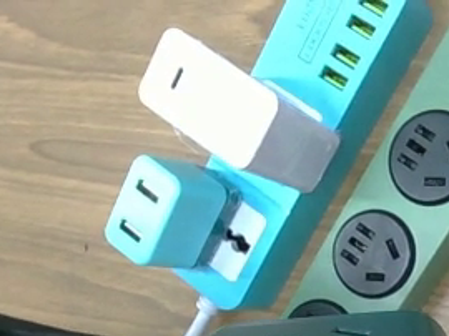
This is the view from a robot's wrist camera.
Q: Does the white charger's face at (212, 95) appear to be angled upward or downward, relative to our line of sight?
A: Up
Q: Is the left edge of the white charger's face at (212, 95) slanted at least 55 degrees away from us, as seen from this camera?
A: No
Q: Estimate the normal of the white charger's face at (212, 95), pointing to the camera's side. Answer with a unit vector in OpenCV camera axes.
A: x=-0.55, y=-0.15, z=-0.82
